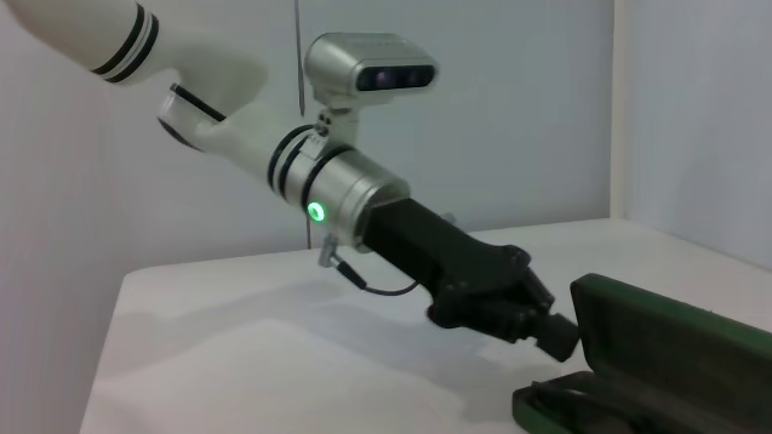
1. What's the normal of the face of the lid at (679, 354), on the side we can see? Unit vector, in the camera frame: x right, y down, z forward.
(-0.83, 0.26, -0.49)
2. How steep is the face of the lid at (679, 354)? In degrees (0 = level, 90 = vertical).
83°
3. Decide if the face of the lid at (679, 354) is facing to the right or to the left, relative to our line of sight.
to the left
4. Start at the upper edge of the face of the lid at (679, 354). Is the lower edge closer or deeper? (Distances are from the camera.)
deeper
